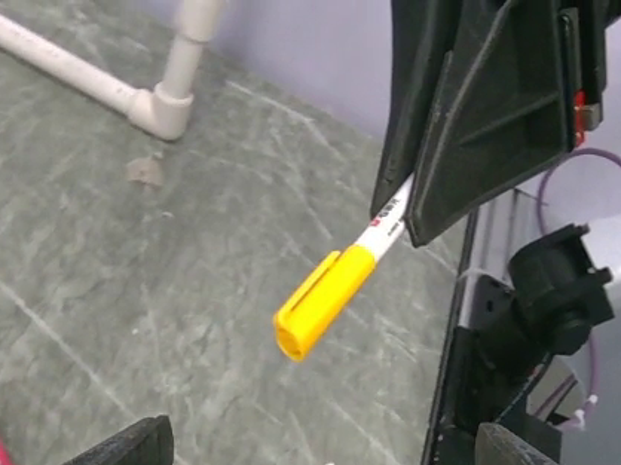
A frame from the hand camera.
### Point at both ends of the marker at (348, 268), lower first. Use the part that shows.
(278, 347) and (421, 187)

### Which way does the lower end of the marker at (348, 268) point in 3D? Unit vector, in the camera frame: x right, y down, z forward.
x=-0.58, y=0.59, z=-0.56

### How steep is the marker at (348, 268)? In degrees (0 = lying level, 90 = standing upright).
12°

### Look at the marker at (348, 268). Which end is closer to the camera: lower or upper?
lower

